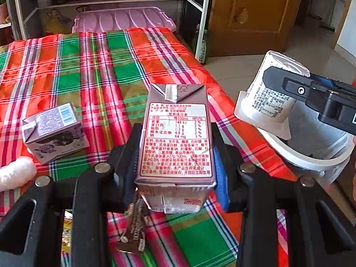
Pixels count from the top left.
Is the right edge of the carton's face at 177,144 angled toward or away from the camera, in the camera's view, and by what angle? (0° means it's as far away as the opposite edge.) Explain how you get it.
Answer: Normal (right, down, forward): [0.05, -0.56, -0.82]
Result: Away by 3 degrees.
